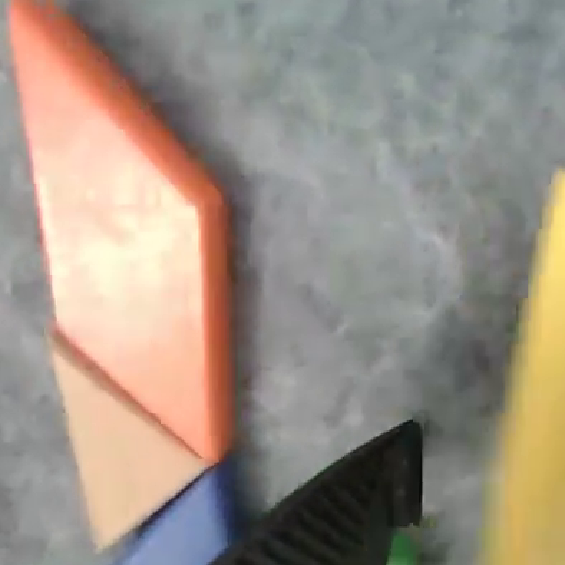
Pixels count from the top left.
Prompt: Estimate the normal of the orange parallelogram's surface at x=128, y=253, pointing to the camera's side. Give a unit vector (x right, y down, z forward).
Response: x=-0.35, y=0.37, z=-0.86

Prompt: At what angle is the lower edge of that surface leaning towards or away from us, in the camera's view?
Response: 23 deg away.

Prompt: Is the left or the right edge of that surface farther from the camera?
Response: Left.

